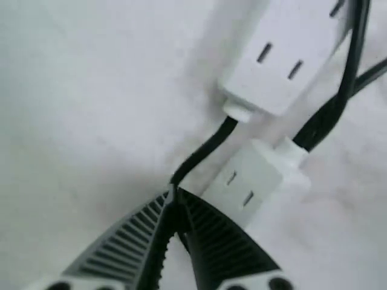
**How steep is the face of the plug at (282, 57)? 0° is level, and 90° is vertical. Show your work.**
Normal (right, down, forward): x=0.06, y=0.52, z=-0.85
Up: x=0.03, y=0.51, z=-0.86
Result: 2°

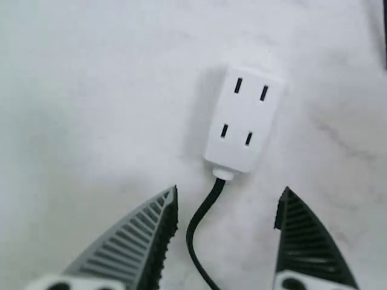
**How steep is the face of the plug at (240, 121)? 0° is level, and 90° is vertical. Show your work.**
Normal (right, down, forward): x=-0.03, y=0.29, z=-0.96
Up: x=-0.09, y=0.32, z=-0.94
Result: 4°

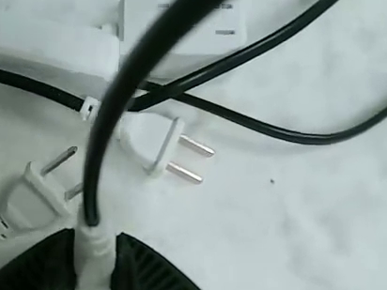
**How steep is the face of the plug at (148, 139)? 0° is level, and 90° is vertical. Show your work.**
Normal (right, down, forward): x=0.37, y=-0.25, z=-0.89
Up: x=0.13, y=-0.35, z=-0.93
Result: 15°

